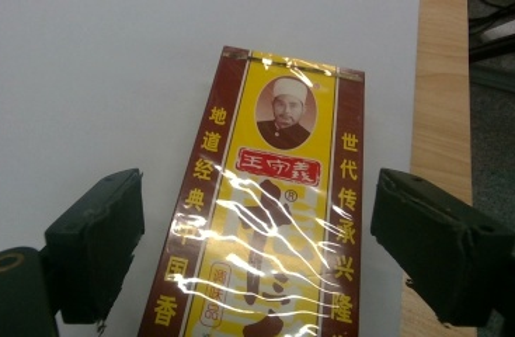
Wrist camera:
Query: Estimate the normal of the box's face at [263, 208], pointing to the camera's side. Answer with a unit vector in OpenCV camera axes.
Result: (0.12, -0.43, -0.90)
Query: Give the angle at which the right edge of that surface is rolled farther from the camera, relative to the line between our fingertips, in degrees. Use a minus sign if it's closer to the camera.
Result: 2
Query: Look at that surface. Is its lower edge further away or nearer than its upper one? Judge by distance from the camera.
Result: Nearer
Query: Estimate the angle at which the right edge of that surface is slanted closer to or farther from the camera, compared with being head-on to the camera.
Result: Farther by 8 degrees
